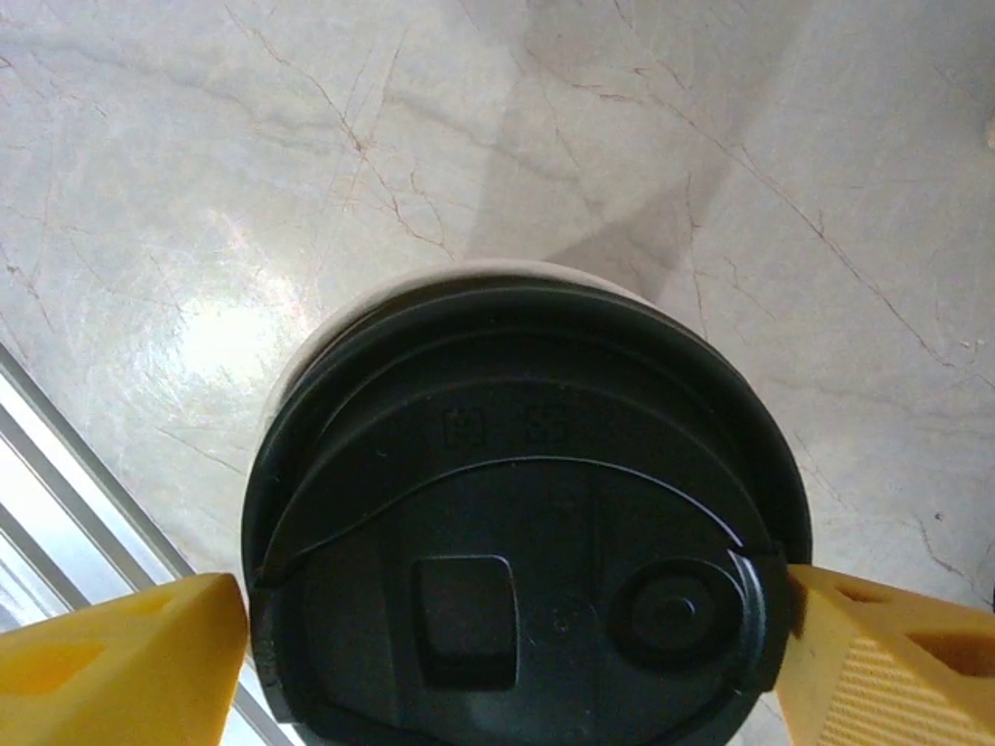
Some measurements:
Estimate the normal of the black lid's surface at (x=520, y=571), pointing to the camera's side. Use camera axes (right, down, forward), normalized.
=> [-0.02, 0.25, -0.97]
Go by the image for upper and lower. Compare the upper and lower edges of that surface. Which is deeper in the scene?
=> the lower edge
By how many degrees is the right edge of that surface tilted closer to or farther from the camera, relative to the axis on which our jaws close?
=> closer to the camera by 1 degree
